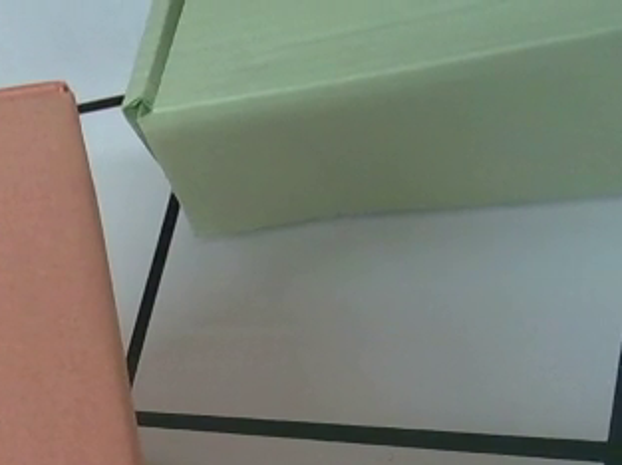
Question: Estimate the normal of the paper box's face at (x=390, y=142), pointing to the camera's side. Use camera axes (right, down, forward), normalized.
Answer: (-0.16, 0.79, -0.59)

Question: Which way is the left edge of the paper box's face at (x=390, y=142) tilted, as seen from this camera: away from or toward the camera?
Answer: away from the camera

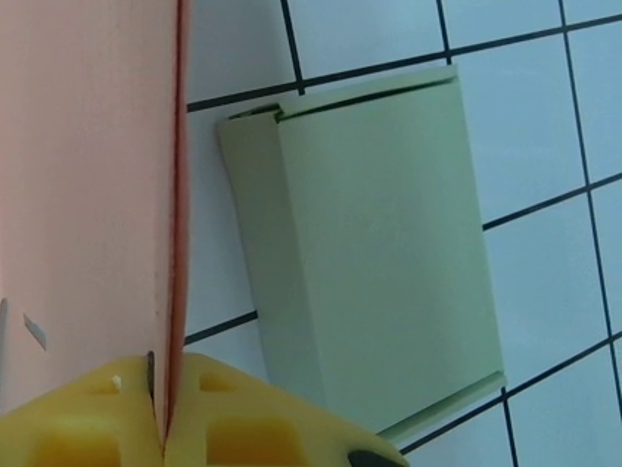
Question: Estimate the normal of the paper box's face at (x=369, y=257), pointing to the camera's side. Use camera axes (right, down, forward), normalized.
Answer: (0.61, 0.08, -0.79)

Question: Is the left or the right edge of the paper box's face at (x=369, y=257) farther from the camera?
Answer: the right edge

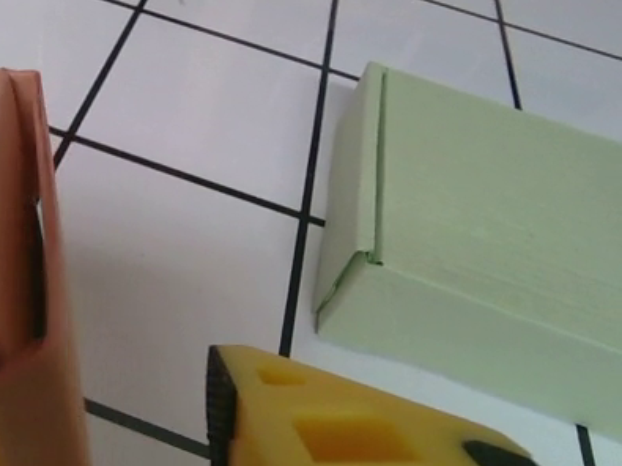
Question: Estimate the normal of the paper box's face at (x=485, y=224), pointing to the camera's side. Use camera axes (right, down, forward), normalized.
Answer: (0.37, -0.57, -0.74)

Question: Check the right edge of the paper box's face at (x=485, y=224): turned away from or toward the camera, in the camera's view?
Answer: away from the camera

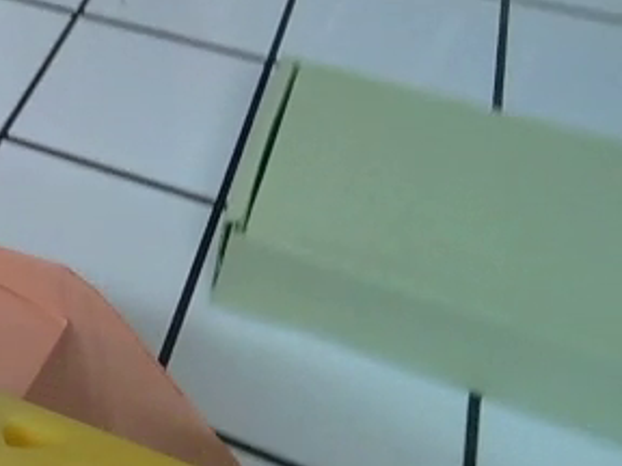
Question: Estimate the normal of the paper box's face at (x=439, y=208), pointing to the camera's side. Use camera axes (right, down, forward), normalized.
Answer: (0.24, -0.62, -0.75)

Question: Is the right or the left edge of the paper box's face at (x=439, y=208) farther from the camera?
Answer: the right edge

